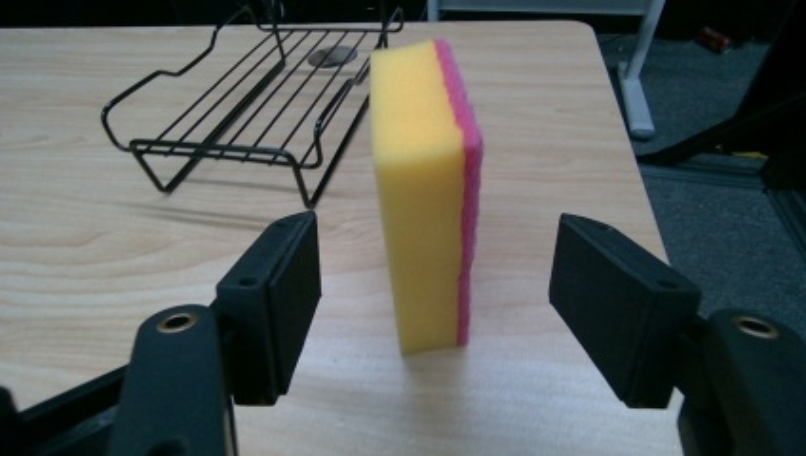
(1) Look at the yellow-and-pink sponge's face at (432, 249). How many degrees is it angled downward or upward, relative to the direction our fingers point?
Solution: down by 29 deg
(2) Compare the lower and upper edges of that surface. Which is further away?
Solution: lower
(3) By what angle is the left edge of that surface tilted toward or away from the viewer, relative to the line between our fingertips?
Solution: toward by 3 deg
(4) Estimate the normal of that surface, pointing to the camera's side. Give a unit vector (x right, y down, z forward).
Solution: [0.05, 0.73, -0.68]
